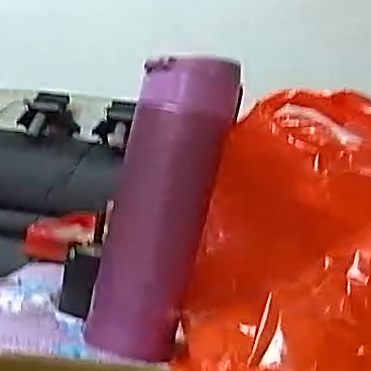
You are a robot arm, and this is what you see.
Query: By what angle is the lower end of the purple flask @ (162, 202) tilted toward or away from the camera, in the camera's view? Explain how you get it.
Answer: Ends: lower (121, 355); upper (201, 52)
Axis, upper to lower (right, down, forward): [-0.27, 0.96, -0.09]
Result: 3 deg toward
